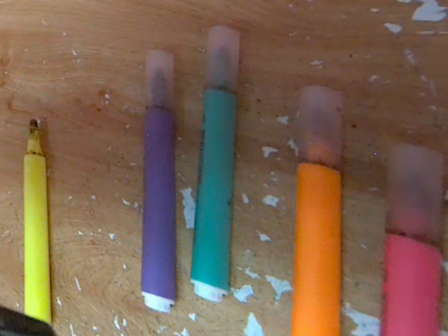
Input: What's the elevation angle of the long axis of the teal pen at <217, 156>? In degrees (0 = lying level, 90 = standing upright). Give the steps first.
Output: Ends: upper <225, 26>; lower <209, 300>
Axis, lower to upper (right, down, forward): [0.14, -0.98, 0.17]
Up: [-0.31, -0.20, -0.93]
Result: 0 deg
